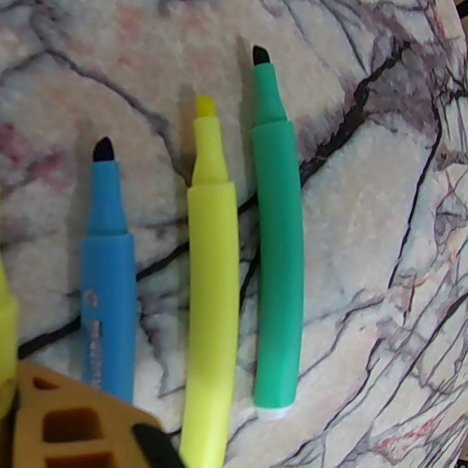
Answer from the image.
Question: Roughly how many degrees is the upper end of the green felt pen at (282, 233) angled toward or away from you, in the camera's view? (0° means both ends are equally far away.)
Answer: 3° toward

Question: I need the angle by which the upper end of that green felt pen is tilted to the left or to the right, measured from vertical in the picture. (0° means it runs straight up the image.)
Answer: 2° left

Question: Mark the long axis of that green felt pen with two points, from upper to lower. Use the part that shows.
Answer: (257, 45) and (270, 418)

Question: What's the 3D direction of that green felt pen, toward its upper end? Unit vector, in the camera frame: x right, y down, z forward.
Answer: (-0.08, -1.00, -0.03)

